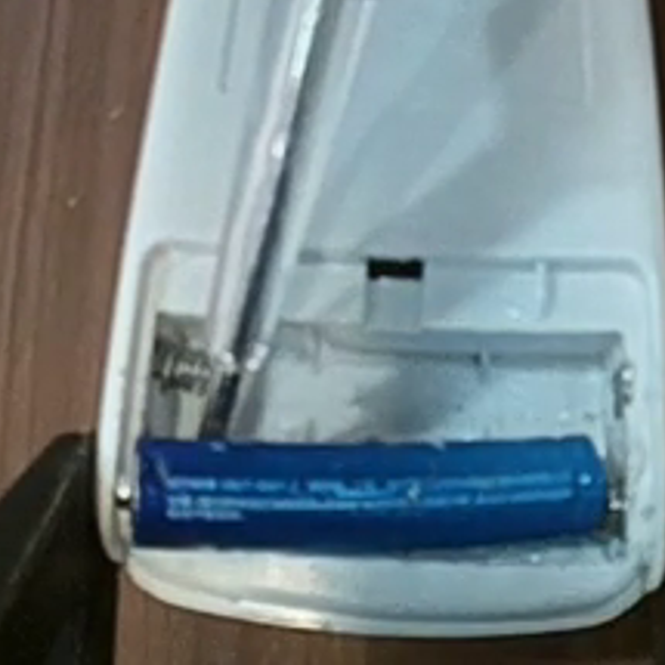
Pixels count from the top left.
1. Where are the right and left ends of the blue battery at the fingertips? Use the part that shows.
column 607, row 488 and column 134, row 494
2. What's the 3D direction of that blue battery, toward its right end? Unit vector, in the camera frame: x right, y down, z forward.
[1.00, 0.02, 0.10]
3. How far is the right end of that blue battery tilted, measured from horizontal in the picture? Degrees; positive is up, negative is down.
1
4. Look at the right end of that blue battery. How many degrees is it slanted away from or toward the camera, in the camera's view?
8 deg away
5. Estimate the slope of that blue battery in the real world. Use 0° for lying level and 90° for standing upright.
41 deg
